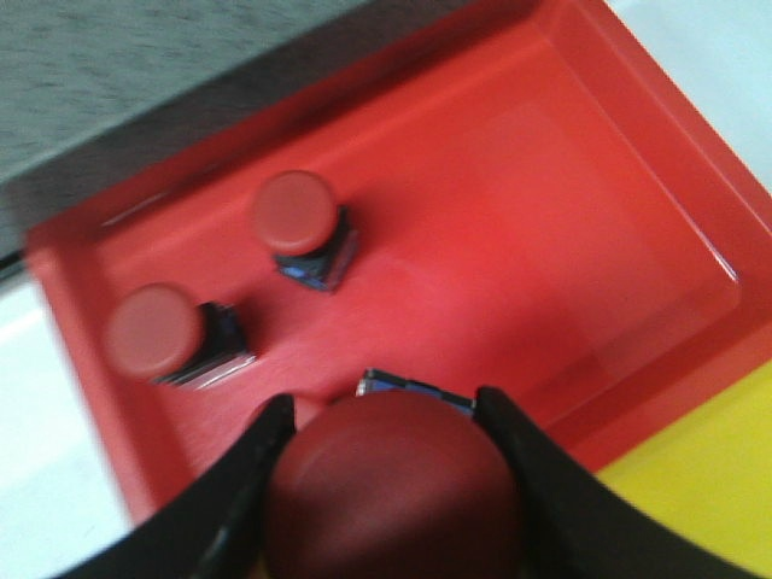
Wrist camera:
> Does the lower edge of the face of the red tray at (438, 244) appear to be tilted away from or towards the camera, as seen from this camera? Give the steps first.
Normal (right, down, forward): [-0.07, -0.28, -0.96]
Result: Towards
